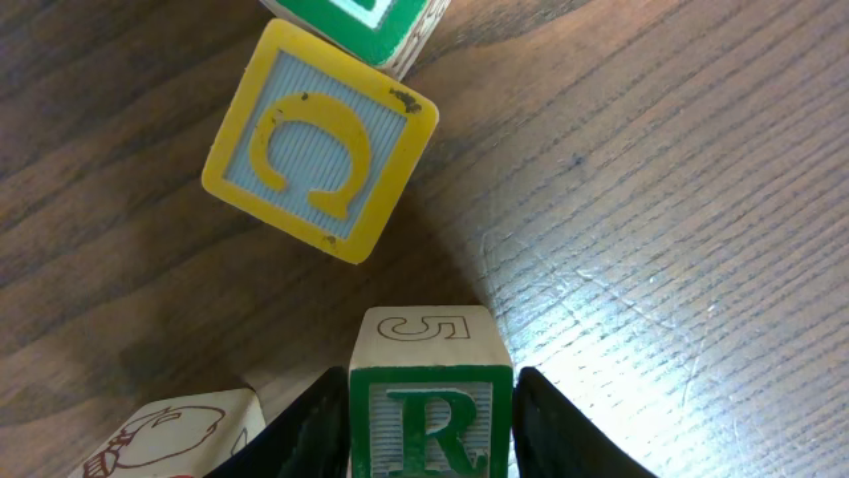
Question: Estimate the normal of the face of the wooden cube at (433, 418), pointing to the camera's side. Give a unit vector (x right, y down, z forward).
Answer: [0.00, 0.14, -0.99]

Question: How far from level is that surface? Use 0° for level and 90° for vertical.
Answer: 4°

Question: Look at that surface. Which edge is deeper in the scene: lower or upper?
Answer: The lower edge

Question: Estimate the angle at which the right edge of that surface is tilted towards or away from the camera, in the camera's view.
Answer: Away from the camera by 1°

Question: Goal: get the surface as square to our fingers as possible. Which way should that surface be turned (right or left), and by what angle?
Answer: 0°

